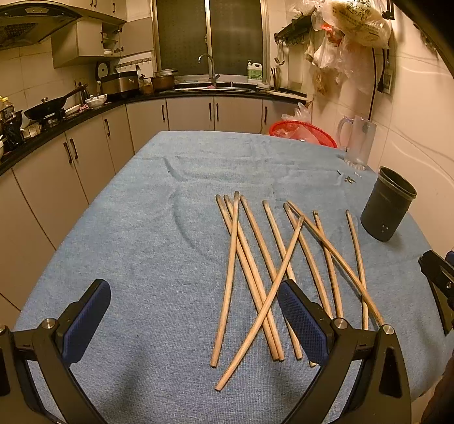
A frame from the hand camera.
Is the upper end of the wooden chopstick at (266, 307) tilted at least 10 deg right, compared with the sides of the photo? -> Yes.
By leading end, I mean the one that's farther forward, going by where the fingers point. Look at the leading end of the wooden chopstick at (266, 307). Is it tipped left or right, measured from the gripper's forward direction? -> Right.
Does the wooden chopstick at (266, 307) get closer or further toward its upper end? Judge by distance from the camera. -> Further.
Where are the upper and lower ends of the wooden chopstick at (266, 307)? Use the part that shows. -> (301, 216) and (216, 390)
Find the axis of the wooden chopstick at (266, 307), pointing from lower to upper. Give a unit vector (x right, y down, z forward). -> x=0.46, y=-0.55, z=0.70
